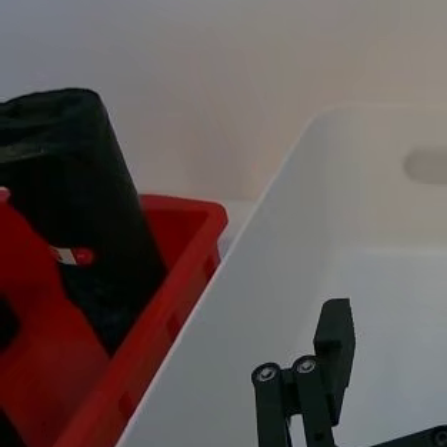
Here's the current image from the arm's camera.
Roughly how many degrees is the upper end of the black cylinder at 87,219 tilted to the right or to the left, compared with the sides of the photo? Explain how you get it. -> Ends: upper 38,92; lower 136,342
Result: 21° left.
